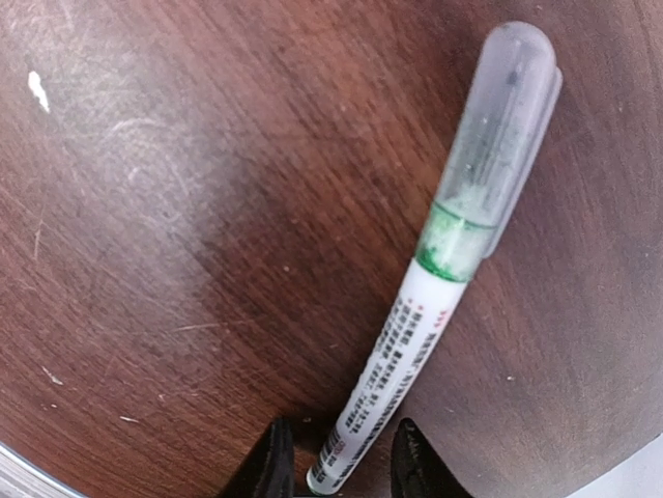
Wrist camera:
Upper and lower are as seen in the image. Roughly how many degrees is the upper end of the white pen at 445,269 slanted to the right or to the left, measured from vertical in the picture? 25 degrees right.
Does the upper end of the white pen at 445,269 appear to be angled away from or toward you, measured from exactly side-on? Toward.
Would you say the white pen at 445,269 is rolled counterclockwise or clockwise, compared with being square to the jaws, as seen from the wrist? CW.
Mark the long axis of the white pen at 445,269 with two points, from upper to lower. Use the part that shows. 538,28 and 316,494
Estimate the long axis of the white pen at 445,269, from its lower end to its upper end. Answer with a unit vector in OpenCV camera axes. [0.28, -0.87, -0.41]
